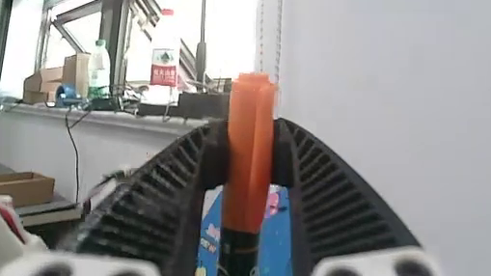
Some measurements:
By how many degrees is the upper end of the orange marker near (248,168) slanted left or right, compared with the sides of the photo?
right by 5°
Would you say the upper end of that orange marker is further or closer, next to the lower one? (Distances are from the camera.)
closer
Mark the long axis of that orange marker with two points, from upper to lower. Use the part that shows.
(258,73) and (238,275)
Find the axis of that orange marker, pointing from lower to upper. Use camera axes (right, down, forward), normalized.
(0.09, -0.97, -0.22)
